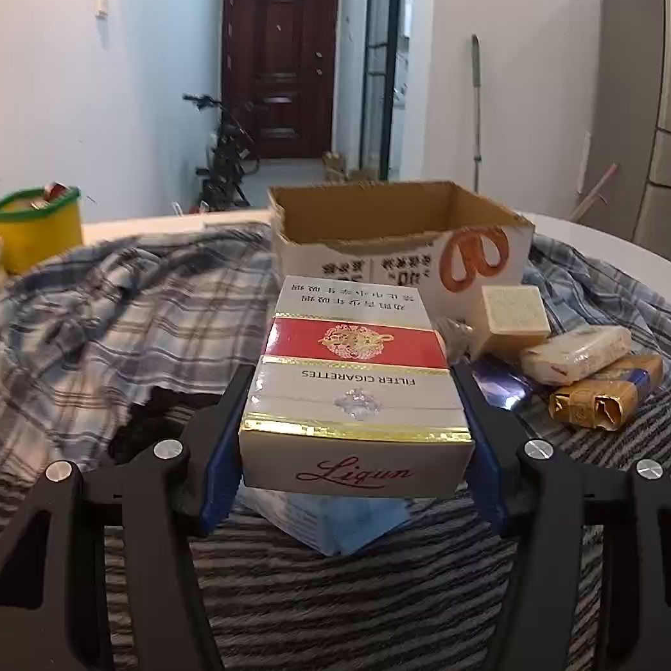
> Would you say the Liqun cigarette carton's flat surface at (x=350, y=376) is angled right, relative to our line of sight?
yes
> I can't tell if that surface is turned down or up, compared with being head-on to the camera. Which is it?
up
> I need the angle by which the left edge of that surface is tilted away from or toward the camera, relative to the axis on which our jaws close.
6° toward the camera
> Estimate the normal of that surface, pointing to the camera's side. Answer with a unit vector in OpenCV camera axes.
(0.09, -0.83, -0.55)
